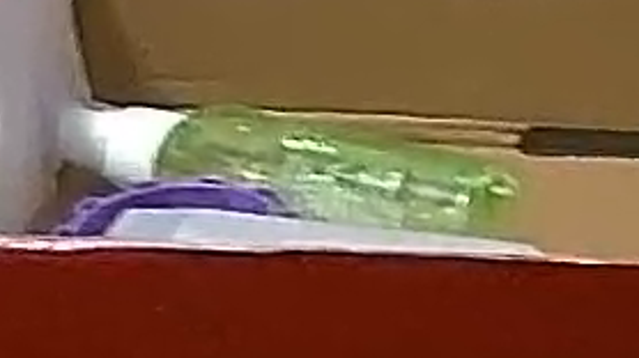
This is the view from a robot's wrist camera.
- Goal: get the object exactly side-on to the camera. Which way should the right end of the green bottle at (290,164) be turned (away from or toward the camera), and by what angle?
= turn it 33 degrees away from the camera
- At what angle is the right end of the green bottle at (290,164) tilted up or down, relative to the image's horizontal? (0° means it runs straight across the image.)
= 11 degrees down
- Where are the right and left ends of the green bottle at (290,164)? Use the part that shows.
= (516,208) and (64,123)
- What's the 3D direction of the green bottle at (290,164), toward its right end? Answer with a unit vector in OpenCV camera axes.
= x=0.83, y=0.16, z=-0.53
